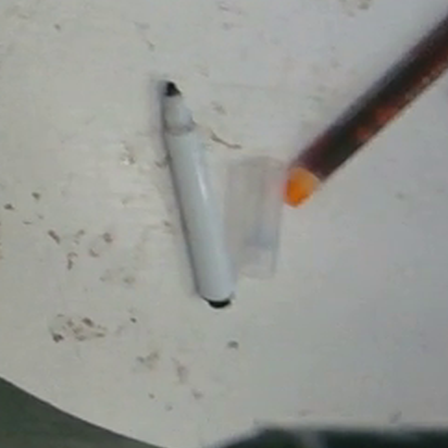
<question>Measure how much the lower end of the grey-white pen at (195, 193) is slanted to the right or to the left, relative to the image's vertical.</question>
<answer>14 degrees right</answer>
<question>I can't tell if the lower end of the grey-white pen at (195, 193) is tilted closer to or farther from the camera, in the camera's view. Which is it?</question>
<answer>Farther</answer>
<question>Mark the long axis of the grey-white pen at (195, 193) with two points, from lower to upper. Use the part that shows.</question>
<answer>(222, 307) and (168, 82)</answer>
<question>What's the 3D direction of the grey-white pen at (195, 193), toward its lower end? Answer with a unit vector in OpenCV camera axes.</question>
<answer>x=0.14, y=0.78, z=0.61</answer>
